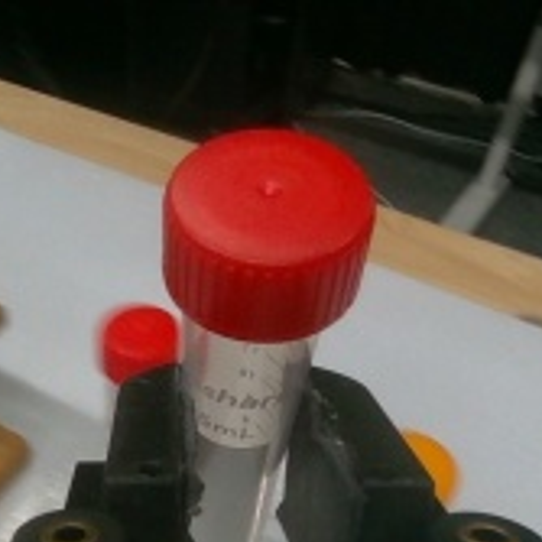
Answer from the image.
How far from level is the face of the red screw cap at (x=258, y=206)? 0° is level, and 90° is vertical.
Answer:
13 degrees
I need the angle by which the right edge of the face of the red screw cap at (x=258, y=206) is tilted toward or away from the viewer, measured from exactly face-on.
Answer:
away by 2 degrees
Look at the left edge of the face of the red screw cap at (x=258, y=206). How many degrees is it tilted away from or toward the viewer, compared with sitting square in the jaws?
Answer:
away by 4 degrees
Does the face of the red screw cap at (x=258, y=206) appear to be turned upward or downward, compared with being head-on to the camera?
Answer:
up
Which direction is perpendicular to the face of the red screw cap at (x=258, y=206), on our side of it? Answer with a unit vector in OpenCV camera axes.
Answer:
(0.05, -0.66, -0.75)
